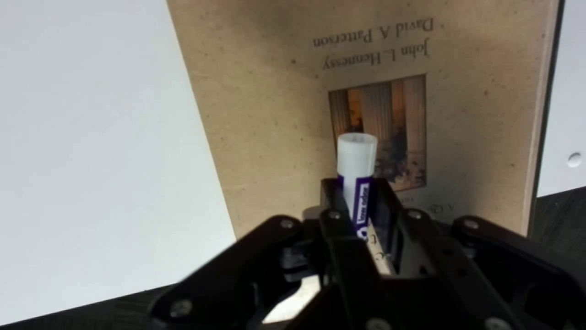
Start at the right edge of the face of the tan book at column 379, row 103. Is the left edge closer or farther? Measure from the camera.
Closer.
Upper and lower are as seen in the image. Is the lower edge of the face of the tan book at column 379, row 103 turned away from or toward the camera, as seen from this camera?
Away.
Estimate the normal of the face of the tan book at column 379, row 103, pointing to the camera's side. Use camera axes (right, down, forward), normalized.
[0.08, 0.40, -0.91]
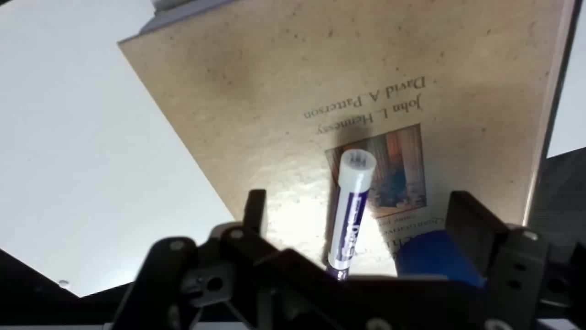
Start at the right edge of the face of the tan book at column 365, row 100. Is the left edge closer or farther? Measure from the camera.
Closer.
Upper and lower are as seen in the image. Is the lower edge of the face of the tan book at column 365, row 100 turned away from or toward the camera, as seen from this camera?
Away.
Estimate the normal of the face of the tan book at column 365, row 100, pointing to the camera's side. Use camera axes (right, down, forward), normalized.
[0.07, 0.64, -0.77]
